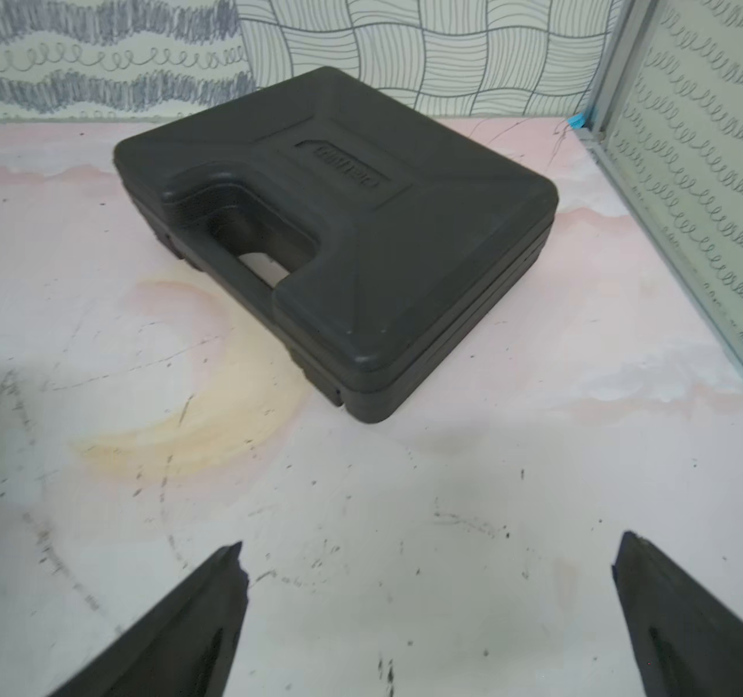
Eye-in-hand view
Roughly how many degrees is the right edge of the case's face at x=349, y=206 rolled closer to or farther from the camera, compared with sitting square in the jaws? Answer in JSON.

{"direction": "farther", "degrees": 4}

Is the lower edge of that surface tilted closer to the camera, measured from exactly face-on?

yes

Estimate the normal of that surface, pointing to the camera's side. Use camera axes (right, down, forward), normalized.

(-0.04, -0.58, -0.81)

